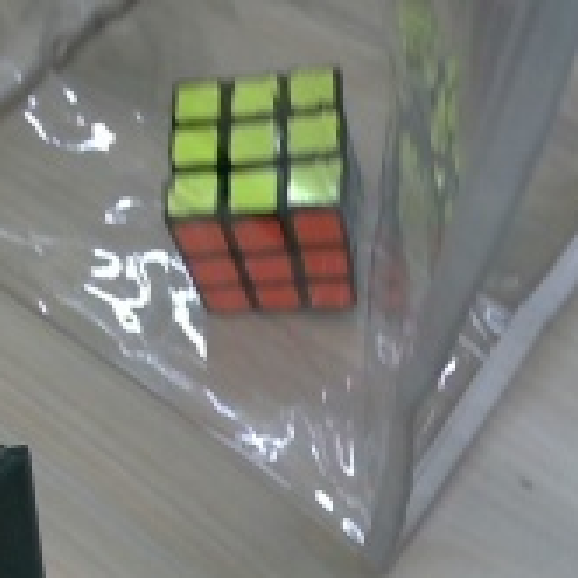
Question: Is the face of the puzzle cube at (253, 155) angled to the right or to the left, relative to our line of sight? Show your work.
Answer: Normal (right, down, forward): [-0.10, -0.56, -0.82]
Result: to the left

